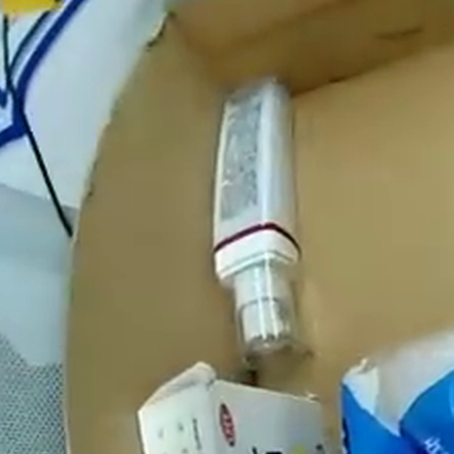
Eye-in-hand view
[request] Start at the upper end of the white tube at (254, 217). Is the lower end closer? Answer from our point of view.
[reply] Yes.
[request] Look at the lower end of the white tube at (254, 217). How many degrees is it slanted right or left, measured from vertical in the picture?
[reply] Right by 3°.
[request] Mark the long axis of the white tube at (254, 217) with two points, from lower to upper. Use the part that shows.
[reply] (271, 352) and (257, 82)
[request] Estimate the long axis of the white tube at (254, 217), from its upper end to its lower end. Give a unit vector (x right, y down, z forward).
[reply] (0.07, 0.87, -0.49)
